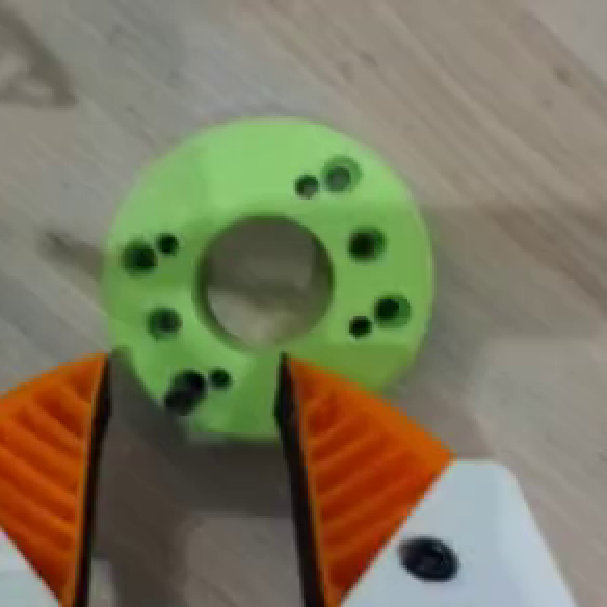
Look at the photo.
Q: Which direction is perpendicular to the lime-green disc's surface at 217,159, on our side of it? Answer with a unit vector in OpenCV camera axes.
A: x=0.03, y=0.05, z=-1.00
